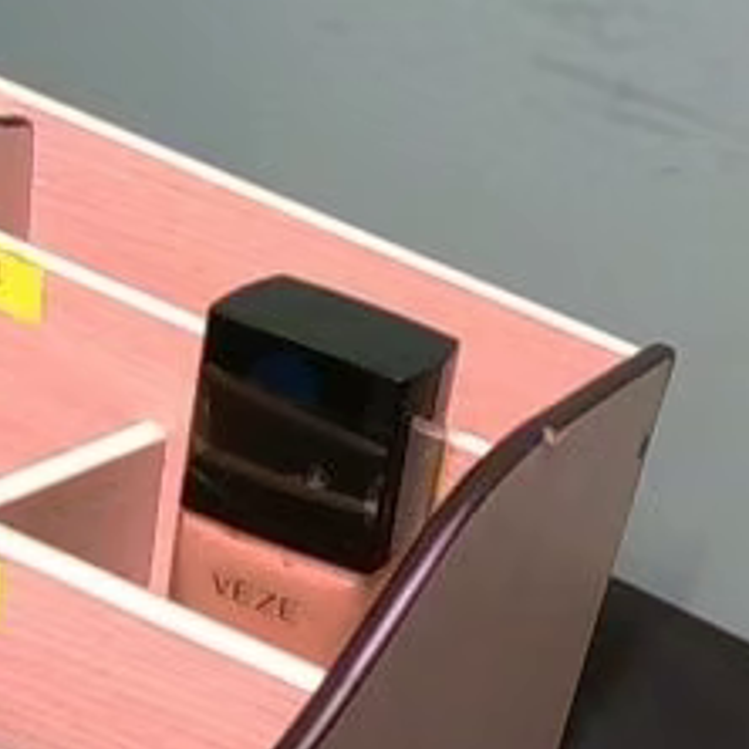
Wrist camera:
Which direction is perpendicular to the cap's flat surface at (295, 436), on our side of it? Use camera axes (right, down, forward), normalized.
[-0.39, 0.31, -0.87]

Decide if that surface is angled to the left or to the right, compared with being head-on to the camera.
Left

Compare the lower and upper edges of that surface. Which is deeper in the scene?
Lower

